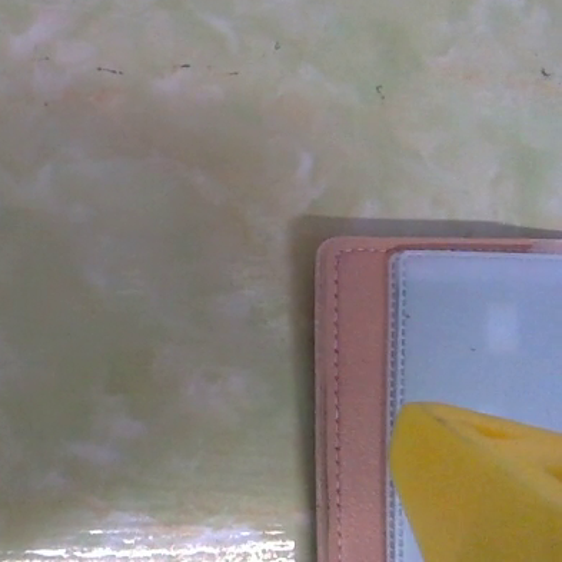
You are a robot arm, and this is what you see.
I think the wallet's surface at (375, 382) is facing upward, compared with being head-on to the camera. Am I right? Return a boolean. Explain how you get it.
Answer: Normal (right, down, forward): [0.26, 0.08, -0.96]
Result: false
